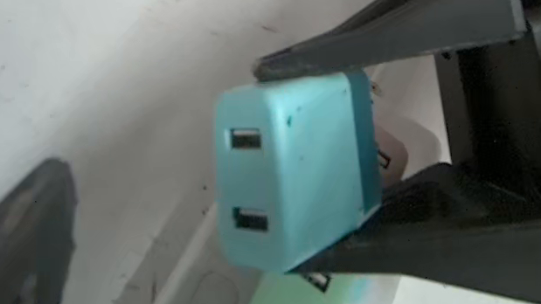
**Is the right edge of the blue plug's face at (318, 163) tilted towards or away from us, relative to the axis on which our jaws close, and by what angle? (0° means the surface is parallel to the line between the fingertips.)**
49° away.

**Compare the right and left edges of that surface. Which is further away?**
Right.

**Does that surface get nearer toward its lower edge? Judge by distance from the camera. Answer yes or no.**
No.

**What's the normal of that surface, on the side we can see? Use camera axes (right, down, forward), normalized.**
[0.69, 0.11, -0.72]

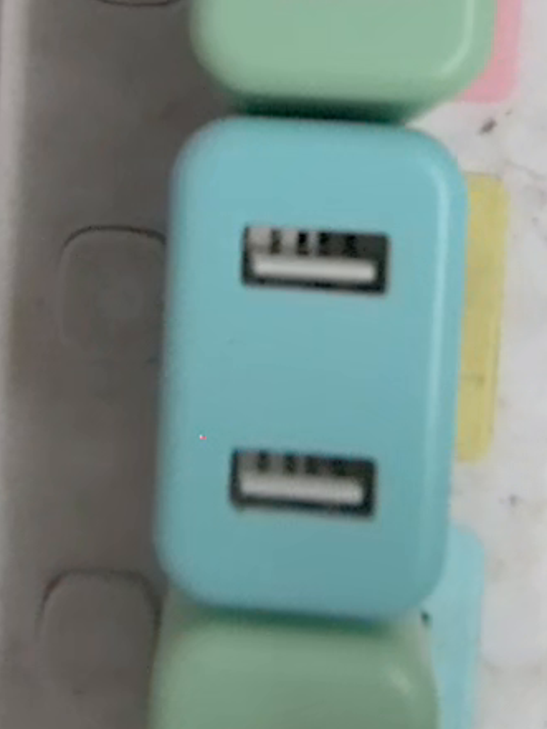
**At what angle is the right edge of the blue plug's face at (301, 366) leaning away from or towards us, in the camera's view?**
2° away.

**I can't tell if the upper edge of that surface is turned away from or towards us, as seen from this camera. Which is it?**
Towards.

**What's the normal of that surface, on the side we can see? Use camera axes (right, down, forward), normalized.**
[0.01, 0.18, -0.98]

